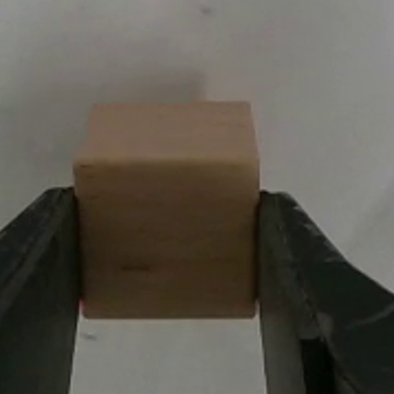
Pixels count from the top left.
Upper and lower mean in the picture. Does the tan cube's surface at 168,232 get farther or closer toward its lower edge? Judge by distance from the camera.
Farther
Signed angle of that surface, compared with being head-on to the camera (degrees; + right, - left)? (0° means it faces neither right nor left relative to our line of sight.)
-4
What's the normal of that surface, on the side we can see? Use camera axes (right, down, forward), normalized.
(-0.03, 0.43, -0.90)
